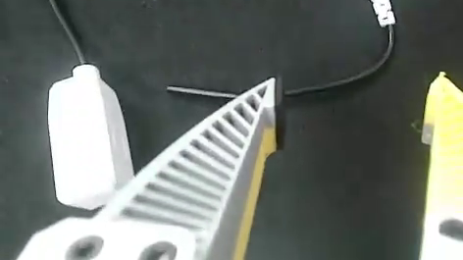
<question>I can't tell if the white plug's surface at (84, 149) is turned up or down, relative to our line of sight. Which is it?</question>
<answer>Up</answer>
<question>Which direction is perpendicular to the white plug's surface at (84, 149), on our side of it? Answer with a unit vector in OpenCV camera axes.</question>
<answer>[-0.05, -0.27, -0.96]</answer>
